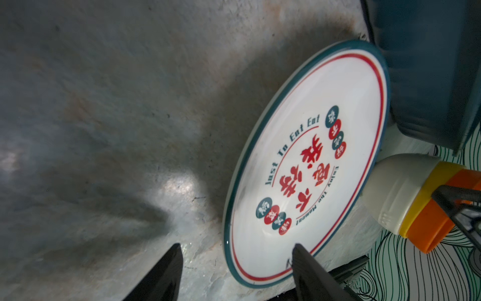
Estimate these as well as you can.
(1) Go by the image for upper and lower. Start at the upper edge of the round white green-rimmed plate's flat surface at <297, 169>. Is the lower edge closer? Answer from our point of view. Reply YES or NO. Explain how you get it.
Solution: Normal (right, down, forward): (0.54, 0.34, -0.77)
Result: NO
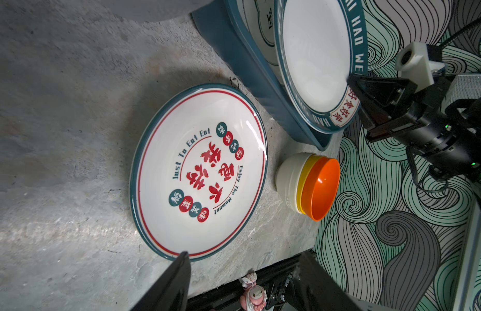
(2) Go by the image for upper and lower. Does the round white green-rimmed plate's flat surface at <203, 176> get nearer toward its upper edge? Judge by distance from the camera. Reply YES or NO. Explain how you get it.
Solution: Normal (right, down, forward): (0.72, 0.16, -0.68)
Result: YES
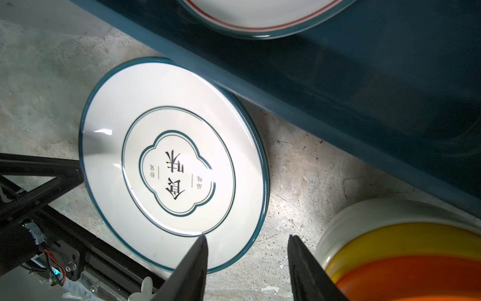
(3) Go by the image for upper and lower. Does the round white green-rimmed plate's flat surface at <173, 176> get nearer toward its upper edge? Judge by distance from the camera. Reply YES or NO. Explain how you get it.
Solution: Normal (right, down, forward): (-0.25, 0.24, -0.94)
Result: YES
